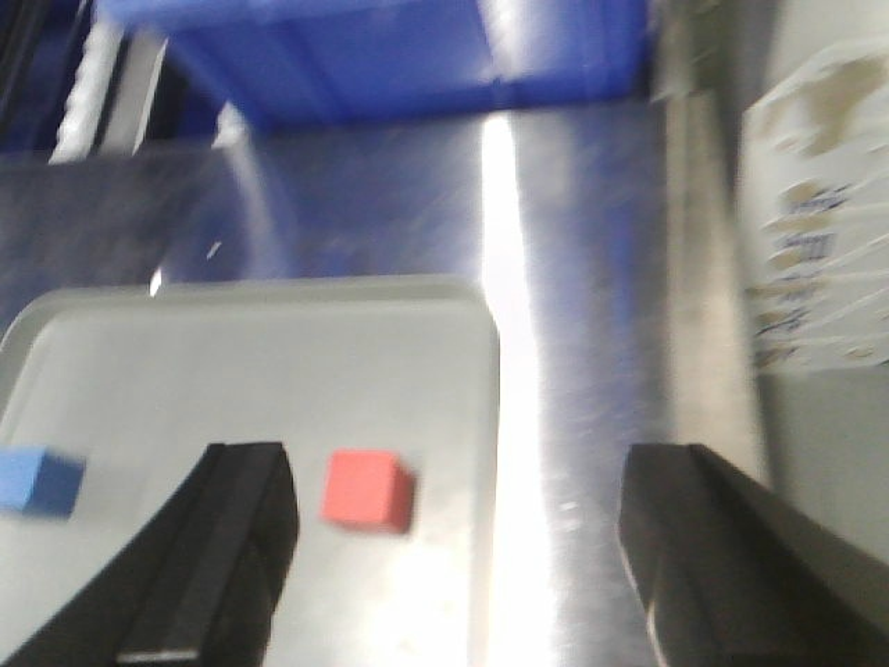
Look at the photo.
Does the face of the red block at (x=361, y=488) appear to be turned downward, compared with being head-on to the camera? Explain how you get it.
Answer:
Normal (right, down, forward): (-0.12, -0.48, -0.87)
Result: nope
